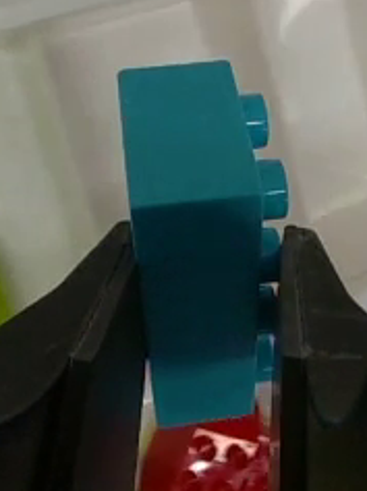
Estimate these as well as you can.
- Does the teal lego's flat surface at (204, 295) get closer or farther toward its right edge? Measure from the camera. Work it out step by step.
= Normal (right, down, forward): [0.11, 0.68, -0.73]
Result: Farther.
